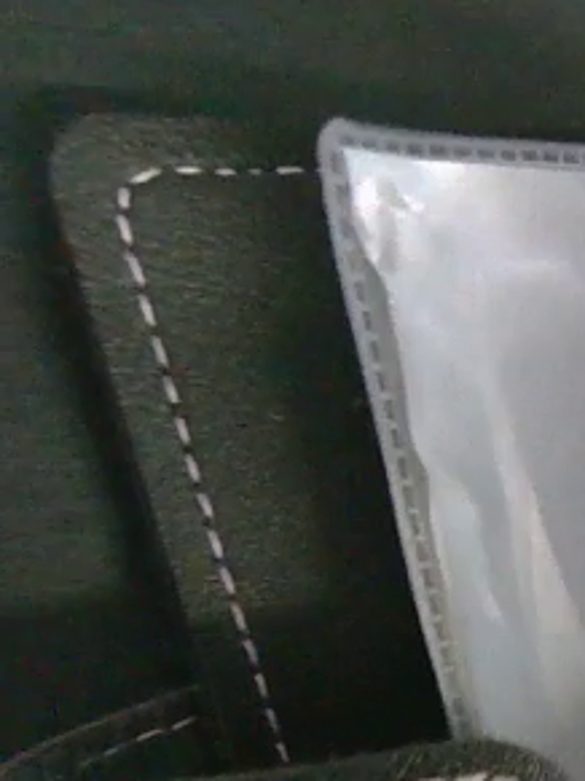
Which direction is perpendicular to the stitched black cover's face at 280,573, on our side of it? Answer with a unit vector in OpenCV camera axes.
(0.15, -0.13, -0.98)
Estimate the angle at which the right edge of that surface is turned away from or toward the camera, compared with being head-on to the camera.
8° away from the camera
